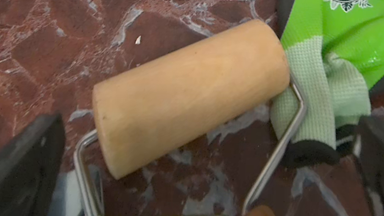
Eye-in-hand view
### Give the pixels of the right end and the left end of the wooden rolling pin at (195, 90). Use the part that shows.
(281, 45) and (98, 140)

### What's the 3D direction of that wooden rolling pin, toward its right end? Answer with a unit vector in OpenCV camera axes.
(0.90, -0.41, 0.14)

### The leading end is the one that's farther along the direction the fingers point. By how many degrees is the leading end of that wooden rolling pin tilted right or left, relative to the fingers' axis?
Right by 63°

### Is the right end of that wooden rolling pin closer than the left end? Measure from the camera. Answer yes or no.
No

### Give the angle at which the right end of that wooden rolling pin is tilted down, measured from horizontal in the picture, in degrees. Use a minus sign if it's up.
-28

